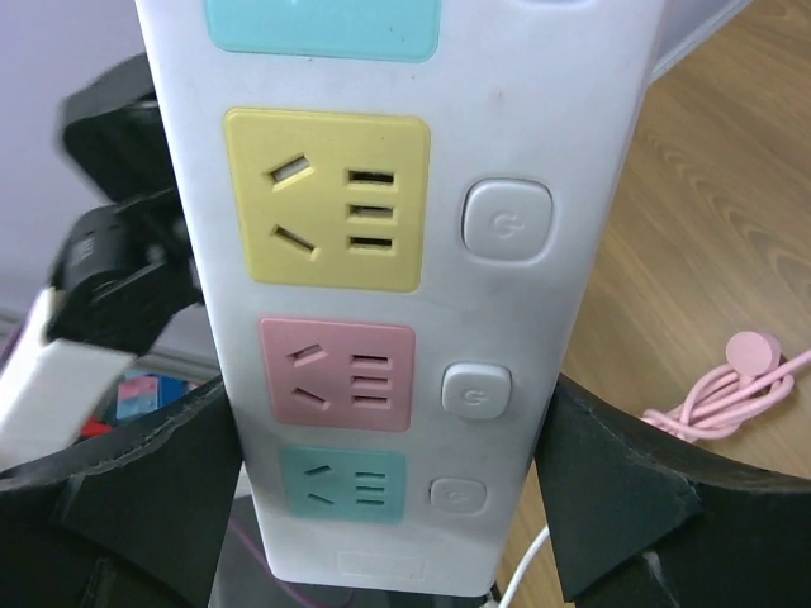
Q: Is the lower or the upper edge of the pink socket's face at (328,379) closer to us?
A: Upper.
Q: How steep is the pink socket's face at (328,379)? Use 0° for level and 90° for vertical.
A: 66°.
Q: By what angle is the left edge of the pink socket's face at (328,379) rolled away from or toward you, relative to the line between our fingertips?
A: Away by 1°.
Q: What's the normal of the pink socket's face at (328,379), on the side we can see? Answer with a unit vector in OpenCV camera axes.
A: [-0.02, 0.55, -0.83]
